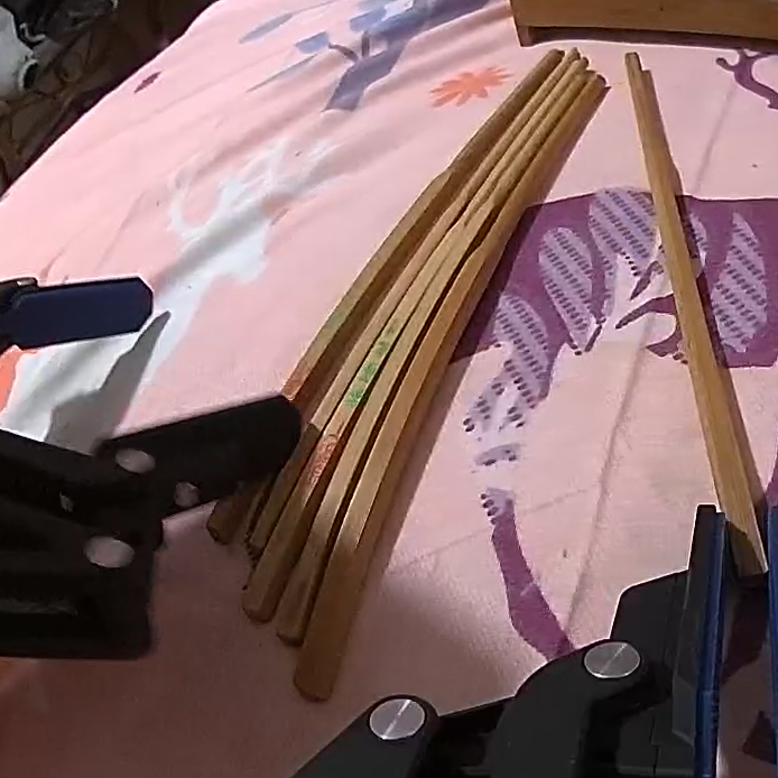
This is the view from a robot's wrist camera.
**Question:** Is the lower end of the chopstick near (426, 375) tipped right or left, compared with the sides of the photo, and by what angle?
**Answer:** 26 deg left.

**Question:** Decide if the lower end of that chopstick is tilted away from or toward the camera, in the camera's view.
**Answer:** Toward.

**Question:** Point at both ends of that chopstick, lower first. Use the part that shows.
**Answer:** (300, 693) and (596, 75)

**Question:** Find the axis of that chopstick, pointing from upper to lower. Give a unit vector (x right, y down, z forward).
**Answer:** (-0.42, 0.80, -0.42)

